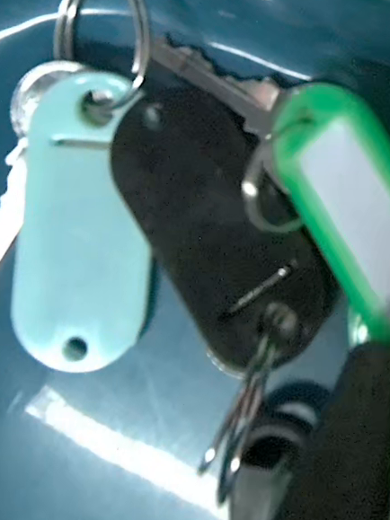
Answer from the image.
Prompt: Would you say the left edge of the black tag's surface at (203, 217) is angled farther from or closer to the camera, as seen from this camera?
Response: Farther from the camera.

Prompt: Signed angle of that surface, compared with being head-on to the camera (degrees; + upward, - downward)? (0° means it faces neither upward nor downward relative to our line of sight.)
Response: -9

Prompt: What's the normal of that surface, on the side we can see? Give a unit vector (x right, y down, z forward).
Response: [-0.40, 0.20, -0.89]

